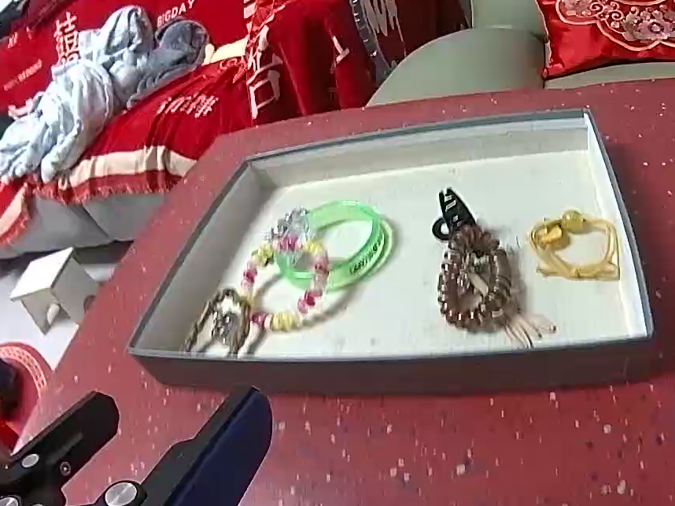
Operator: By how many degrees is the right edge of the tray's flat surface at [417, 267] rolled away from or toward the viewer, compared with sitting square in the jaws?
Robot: 10° toward.
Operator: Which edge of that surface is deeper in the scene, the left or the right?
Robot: Left.
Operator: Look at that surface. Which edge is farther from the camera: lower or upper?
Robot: Upper.
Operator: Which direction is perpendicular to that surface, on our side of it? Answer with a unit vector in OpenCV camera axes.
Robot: [-0.34, -0.73, -0.60]
